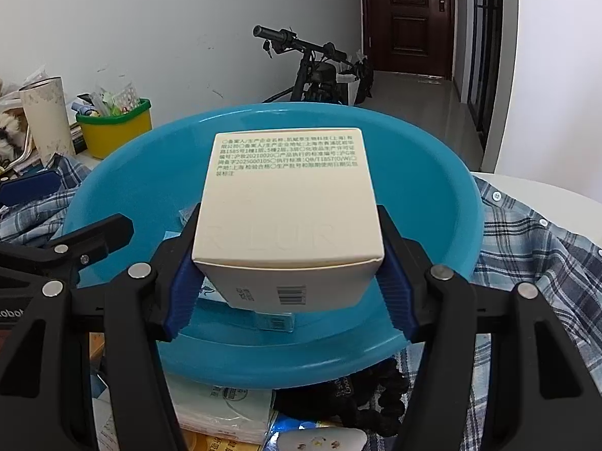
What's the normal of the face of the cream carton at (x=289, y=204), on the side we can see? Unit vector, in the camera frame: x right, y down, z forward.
[-0.01, -0.43, -0.90]
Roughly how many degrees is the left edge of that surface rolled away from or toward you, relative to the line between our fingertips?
3 deg away from me
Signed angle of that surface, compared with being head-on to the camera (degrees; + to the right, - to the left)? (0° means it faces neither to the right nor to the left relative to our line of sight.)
-3
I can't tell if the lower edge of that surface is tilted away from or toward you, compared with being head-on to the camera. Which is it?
toward me
